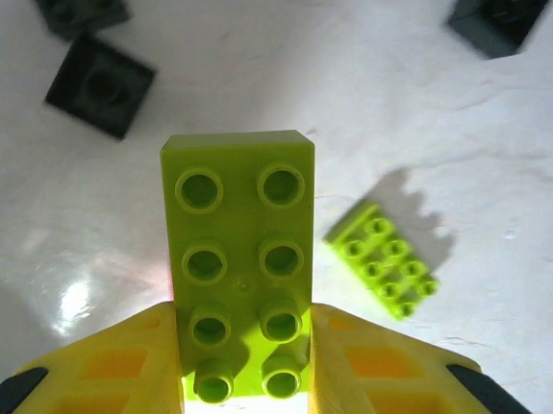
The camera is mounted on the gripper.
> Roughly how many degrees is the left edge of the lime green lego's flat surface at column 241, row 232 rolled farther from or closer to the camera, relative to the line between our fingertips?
closer by 3°
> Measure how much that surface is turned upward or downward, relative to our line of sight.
down by 19°
